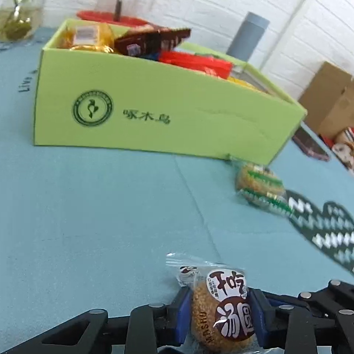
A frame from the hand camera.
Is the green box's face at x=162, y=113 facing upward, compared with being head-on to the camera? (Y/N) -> N
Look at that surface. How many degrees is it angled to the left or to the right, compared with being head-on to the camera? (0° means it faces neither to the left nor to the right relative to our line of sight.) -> 14 deg right
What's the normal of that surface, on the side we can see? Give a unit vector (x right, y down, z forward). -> [0.27, 0.66, -0.70]
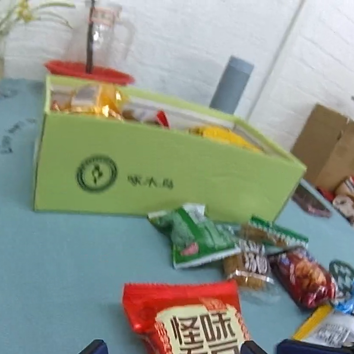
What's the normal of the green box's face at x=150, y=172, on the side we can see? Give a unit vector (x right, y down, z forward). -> [0.34, 0.49, -0.80]
